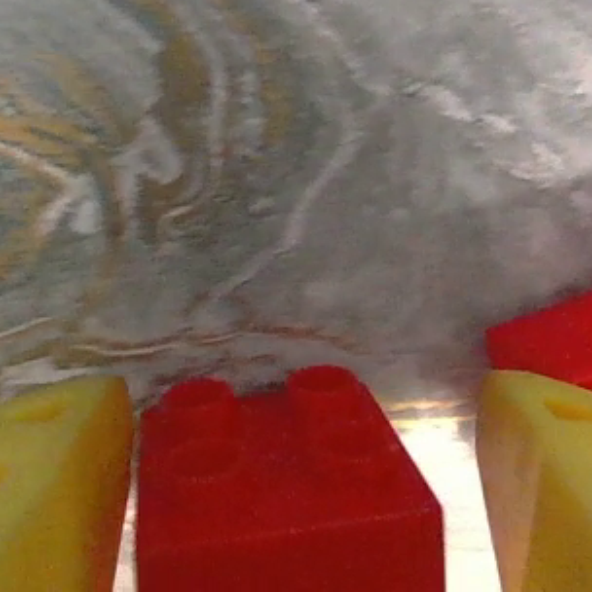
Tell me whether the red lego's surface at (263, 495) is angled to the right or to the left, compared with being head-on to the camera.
left
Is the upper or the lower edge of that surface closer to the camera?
lower
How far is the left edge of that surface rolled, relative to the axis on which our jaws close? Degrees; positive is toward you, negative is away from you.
-4
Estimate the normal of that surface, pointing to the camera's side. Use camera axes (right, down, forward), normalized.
(-0.08, -0.91, -0.40)
